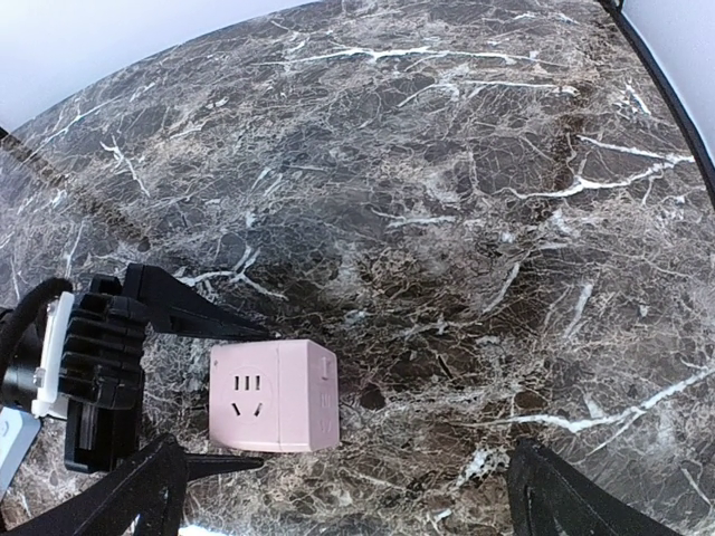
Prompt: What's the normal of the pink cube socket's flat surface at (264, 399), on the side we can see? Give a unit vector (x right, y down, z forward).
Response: (-0.22, -0.35, -0.91)

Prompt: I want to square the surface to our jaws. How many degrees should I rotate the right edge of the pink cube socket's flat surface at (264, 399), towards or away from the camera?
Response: turn it 14° away from the camera

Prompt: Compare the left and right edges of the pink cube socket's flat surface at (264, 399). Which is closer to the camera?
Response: the right edge

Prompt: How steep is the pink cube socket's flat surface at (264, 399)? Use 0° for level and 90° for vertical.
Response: 1°

